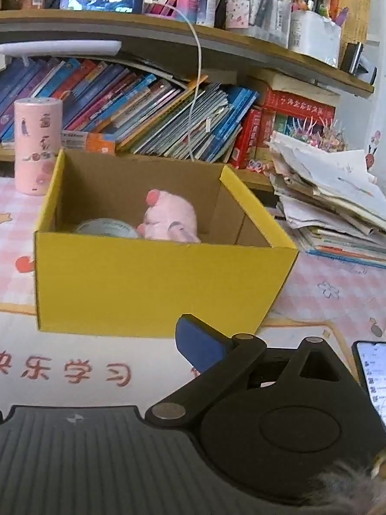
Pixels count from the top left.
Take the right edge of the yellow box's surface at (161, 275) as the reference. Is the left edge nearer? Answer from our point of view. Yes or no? yes
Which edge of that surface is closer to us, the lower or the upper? upper
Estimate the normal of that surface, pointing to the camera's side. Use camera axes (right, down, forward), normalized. [0.23, 0.60, -0.77]
